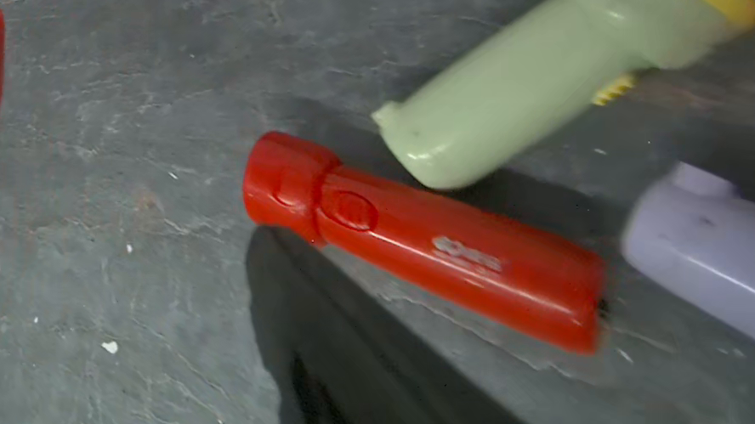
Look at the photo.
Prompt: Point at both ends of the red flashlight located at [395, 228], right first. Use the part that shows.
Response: [600, 316] and [246, 165]

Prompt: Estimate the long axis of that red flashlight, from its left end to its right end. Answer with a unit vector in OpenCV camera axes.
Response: x=0.92, y=0.29, z=-0.26

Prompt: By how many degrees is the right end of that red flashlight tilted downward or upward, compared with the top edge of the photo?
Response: 23 deg down.

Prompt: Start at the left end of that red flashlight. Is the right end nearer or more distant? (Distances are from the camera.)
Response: Nearer.

